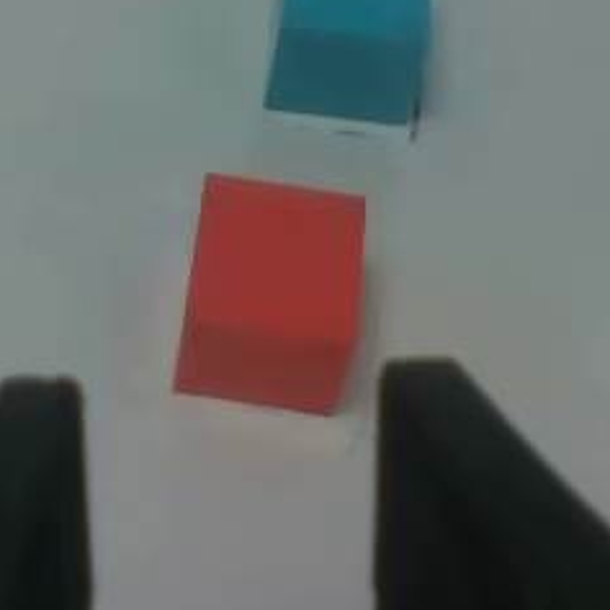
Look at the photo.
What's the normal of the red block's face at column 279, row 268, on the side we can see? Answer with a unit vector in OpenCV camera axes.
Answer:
[0.15, -0.42, -0.90]
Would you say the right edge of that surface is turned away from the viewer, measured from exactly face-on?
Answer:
yes
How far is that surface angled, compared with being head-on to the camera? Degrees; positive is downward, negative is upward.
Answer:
-26
